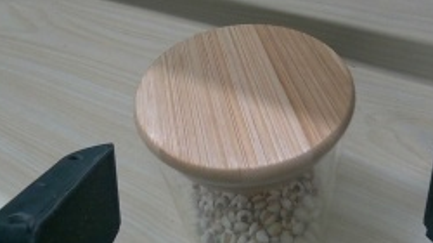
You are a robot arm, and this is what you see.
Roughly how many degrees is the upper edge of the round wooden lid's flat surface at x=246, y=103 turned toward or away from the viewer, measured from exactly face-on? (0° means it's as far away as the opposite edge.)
away by 46 degrees
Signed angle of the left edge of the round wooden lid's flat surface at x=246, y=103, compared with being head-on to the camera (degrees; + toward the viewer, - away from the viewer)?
-6
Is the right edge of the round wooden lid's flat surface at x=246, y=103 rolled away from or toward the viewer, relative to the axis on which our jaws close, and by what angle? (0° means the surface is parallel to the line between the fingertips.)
toward by 6 degrees
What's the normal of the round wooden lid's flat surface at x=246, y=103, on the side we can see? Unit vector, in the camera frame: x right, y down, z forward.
(-0.13, -0.69, -0.72)
